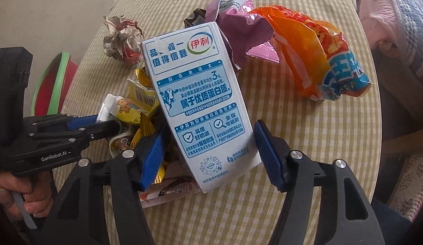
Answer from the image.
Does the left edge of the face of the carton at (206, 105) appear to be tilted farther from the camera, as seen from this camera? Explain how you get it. Normal (right, down, forward): x=0.30, y=0.20, z=-0.93
Result: No
